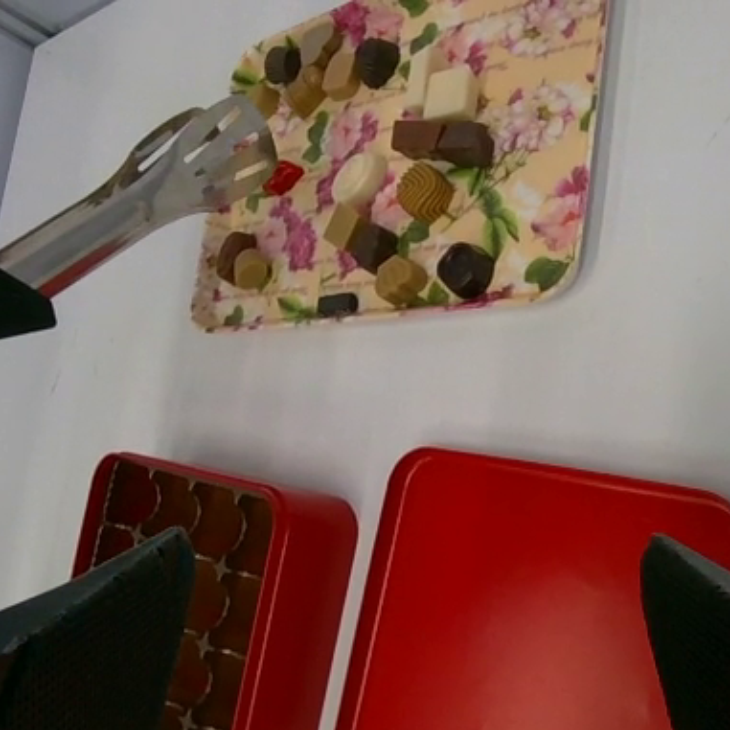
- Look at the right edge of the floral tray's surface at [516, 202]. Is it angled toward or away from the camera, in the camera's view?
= toward
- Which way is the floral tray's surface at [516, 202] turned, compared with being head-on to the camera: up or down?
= up
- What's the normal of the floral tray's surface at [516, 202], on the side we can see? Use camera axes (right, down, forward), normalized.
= [-0.65, -0.25, -0.72]
